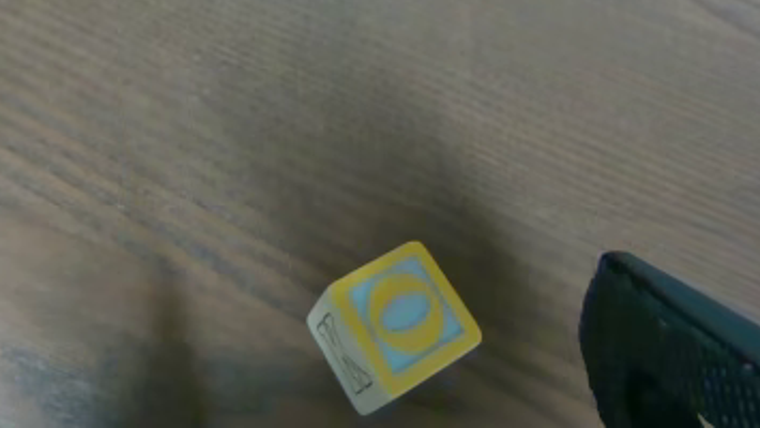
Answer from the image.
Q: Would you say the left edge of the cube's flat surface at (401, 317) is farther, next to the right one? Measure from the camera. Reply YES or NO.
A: NO
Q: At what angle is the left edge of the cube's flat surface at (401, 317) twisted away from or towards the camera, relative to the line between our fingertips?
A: 6 degrees towards
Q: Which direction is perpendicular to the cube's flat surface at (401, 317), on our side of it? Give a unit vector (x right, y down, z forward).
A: x=0.26, y=-0.33, z=-0.91
